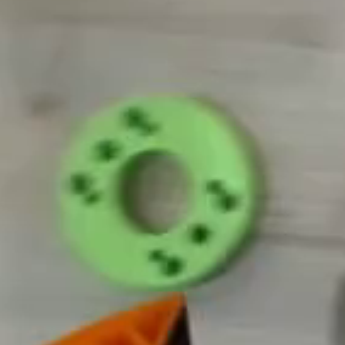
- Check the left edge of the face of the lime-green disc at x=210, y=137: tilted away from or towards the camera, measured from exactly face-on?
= away
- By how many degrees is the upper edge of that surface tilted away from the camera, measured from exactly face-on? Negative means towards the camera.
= 6
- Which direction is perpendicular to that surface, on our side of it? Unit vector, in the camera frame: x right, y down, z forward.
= x=-0.33, y=-0.07, z=-0.94
